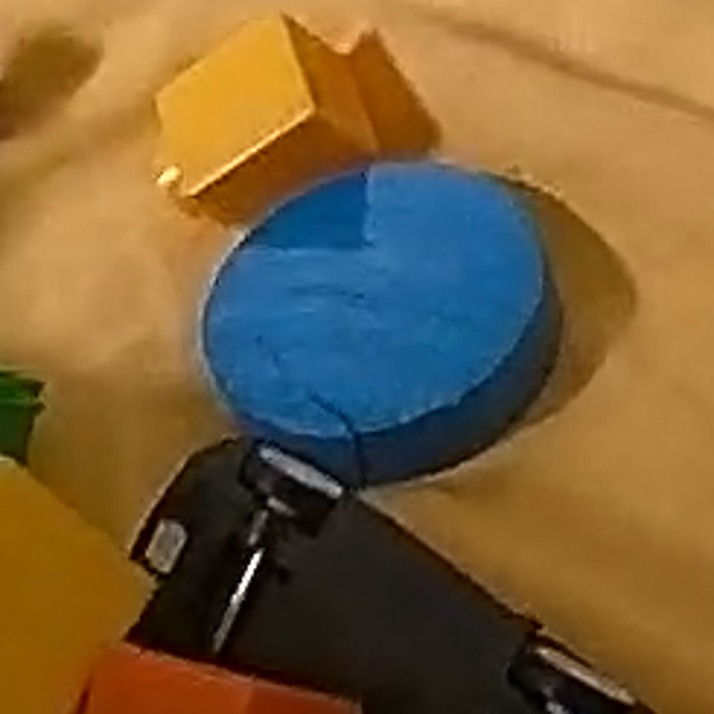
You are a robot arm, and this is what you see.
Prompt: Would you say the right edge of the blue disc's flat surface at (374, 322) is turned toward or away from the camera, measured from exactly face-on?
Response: Toward.

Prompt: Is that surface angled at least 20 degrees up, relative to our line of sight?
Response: Yes.

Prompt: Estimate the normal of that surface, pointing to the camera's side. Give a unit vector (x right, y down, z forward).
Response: (-0.26, -0.62, -0.74)

